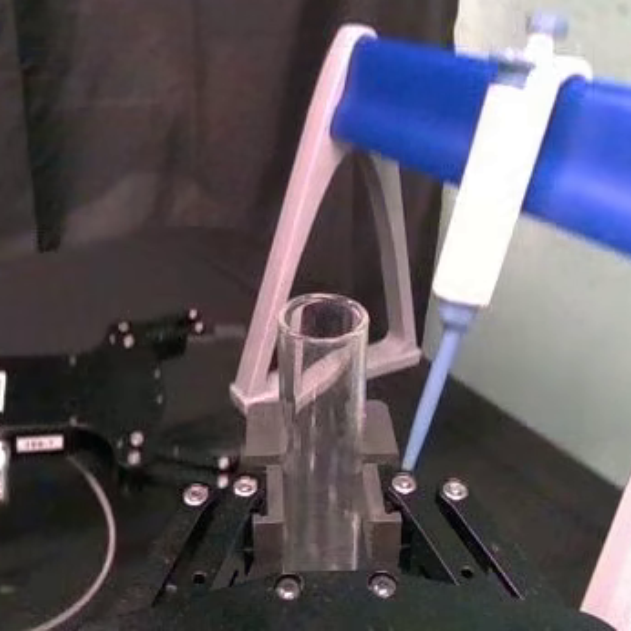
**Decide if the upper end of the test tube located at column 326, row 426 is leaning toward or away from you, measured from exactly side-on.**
Toward me.

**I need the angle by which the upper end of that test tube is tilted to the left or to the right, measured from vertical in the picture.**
To the right by 2°.

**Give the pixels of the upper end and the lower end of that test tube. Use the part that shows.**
column 330, row 294 and column 321, row 571

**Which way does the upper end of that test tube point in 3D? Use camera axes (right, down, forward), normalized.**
x=0.03, y=-0.93, z=-0.36

